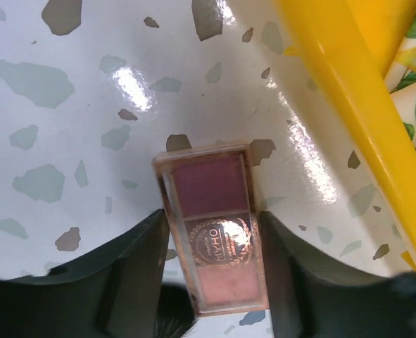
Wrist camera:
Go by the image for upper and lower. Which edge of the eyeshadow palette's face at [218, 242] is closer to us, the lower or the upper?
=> The upper edge.
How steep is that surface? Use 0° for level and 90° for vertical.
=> 2 degrees.
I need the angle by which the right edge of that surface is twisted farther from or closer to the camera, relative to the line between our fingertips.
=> 2 degrees closer to the camera.
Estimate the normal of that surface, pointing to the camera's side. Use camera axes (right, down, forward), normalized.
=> x=-0.10, y=0.35, z=-0.93
